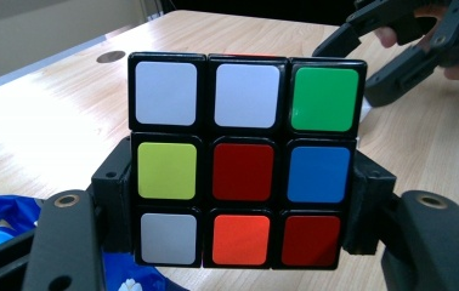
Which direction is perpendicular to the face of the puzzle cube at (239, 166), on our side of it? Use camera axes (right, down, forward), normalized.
(0.06, 0.18, -0.98)
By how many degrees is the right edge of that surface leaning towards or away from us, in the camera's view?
away from us by 6 degrees
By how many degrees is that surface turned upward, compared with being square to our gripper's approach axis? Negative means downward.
7
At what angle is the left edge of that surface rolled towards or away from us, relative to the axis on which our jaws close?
away from us by 2 degrees
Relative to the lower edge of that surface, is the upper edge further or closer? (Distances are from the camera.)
closer
